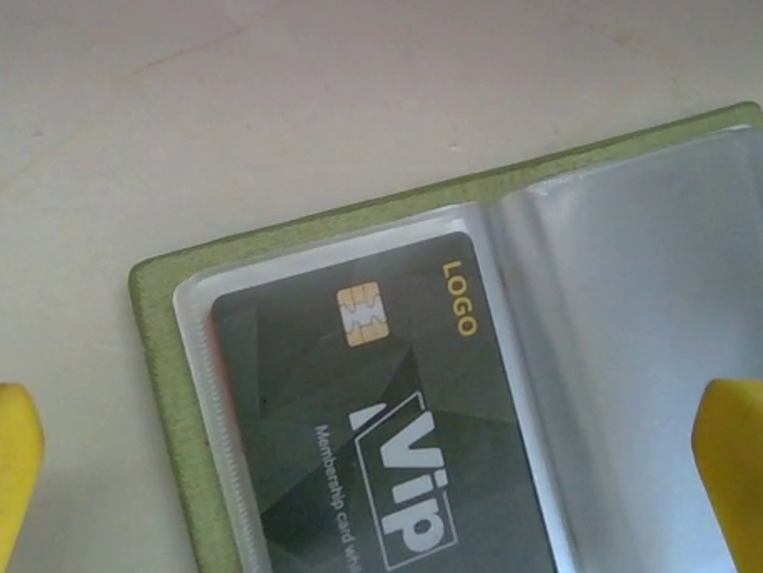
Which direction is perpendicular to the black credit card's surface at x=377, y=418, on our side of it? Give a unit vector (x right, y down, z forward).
x=0.25, y=0.03, z=-0.97
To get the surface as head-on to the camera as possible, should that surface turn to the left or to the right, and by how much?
Turn it 14° to the left.
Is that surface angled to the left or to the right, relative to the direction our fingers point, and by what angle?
15° to the right.
